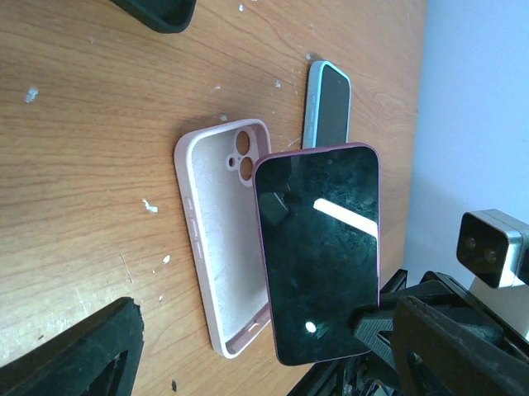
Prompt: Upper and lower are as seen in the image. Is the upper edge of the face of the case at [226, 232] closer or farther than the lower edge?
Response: closer

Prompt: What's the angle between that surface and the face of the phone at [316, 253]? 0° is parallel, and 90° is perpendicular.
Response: 48 deg

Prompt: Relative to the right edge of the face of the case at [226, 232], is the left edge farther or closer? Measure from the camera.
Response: closer

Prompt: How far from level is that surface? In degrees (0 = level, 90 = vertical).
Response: 1 deg

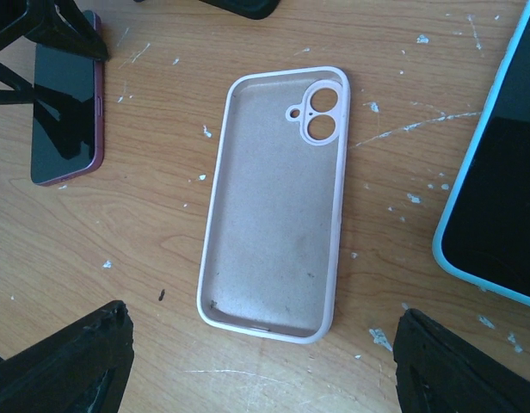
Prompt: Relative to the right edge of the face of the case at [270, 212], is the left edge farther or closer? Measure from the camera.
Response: farther

